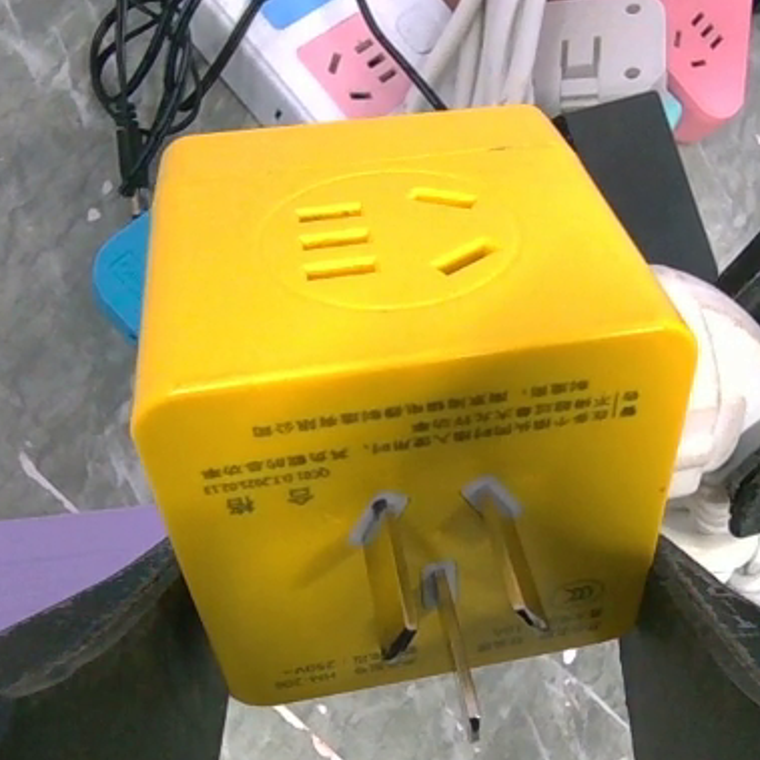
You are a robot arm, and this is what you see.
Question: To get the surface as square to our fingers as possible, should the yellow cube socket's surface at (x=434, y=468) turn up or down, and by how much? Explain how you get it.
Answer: Normal (right, down, forward): (0.12, 0.63, -0.77)
Fingers: (0.08, -0.74, 0.67)
Result: turn it 8 degrees down

